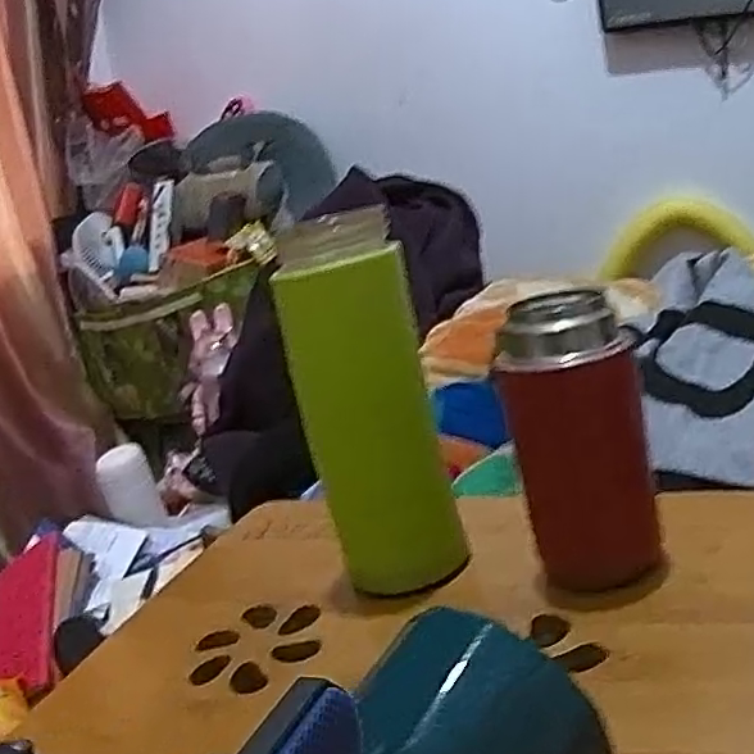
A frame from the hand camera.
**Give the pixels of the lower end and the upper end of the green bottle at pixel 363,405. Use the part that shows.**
411,592 and 328,216

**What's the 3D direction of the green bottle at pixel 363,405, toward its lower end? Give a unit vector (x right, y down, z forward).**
[0.21, 0.95, 0.22]

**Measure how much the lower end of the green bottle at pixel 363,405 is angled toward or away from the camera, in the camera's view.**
16 degrees away from the camera.

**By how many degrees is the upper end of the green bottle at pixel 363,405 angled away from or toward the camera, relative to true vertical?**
3 degrees away from the camera.

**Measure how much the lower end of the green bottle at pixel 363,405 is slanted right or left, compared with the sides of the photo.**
12 degrees right.

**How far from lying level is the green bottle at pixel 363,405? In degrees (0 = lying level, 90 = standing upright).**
87 degrees.

